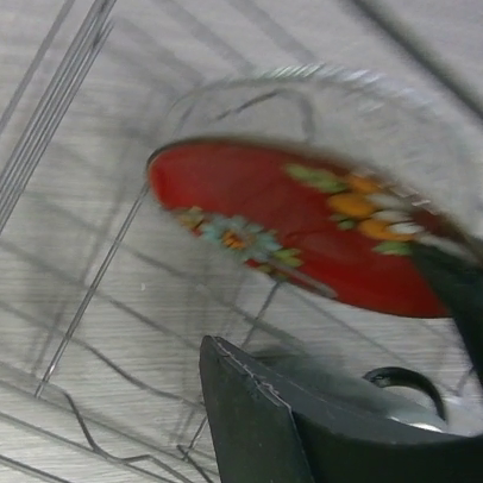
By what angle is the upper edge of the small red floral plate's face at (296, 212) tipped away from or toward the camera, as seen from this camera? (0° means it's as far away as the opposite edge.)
toward by 57°

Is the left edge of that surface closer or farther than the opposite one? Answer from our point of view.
farther

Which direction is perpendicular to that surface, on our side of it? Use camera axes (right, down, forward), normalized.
(-0.36, 0.82, -0.44)

